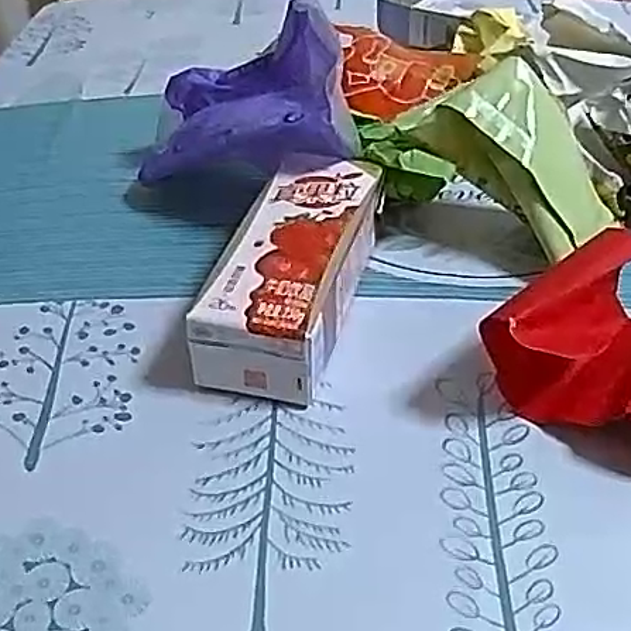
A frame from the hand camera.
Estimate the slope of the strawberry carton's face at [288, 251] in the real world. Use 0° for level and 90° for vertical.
1°
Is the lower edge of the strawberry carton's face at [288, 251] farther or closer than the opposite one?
Closer
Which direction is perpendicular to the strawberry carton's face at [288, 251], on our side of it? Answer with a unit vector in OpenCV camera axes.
[-0.02, -0.76, -0.65]
